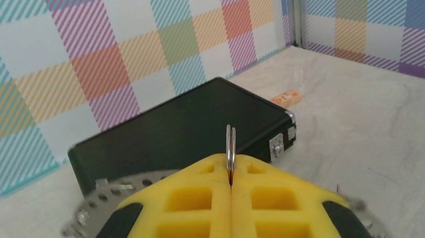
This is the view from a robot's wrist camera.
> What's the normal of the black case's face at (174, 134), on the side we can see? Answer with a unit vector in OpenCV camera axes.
(-0.16, -0.80, -0.58)
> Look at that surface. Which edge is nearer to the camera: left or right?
the right edge
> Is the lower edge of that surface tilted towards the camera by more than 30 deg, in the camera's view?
yes
